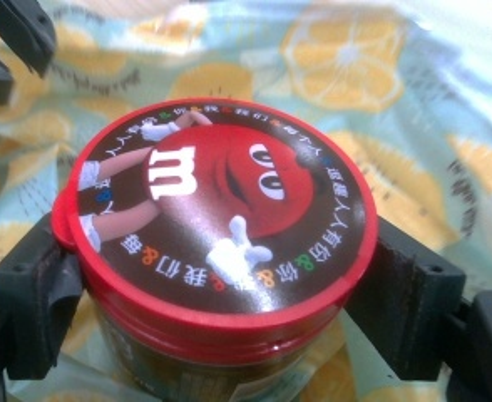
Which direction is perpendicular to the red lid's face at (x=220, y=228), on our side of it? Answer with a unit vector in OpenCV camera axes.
(0.18, -0.63, -0.76)
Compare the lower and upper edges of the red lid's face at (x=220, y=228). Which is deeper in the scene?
the upper edge
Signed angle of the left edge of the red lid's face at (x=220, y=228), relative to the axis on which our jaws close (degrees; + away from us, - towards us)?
-1
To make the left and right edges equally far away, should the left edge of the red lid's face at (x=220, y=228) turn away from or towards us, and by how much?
turn it 9° away from us
